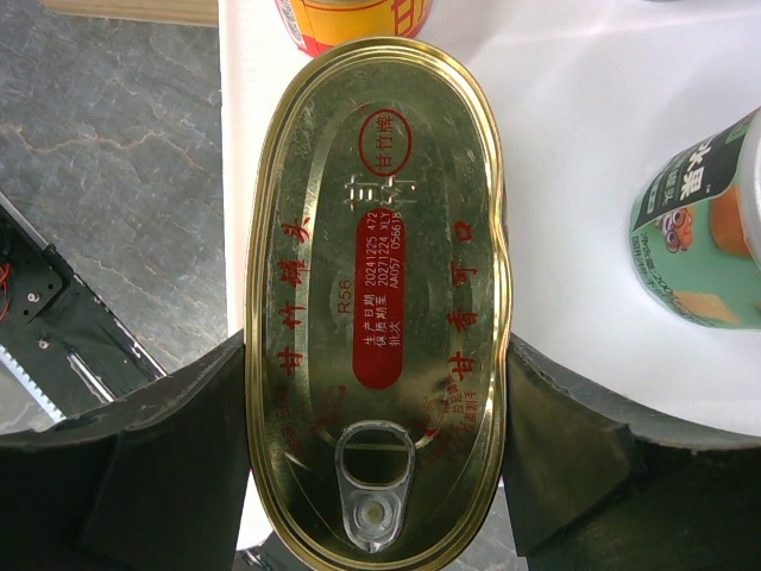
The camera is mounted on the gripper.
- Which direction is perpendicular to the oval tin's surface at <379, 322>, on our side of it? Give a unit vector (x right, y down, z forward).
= (-0.06, -0.09, -0.99)
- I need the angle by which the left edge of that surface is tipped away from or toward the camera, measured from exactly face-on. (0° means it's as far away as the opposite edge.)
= 3 deg away from the camera.
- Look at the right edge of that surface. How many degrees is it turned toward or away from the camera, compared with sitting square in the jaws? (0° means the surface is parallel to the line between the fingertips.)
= 4 deg toward the camera.
